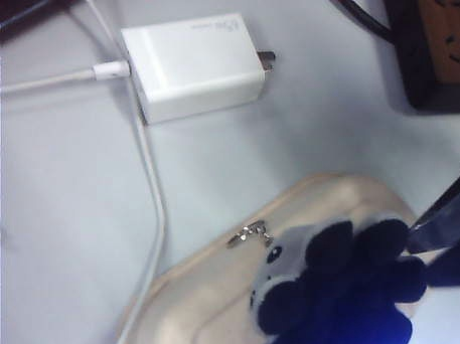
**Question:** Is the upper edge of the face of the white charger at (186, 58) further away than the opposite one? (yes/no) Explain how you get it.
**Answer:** Normal (right, down, forward): x=0.16, y=-0.32, z=-0.93
Result: Yes.

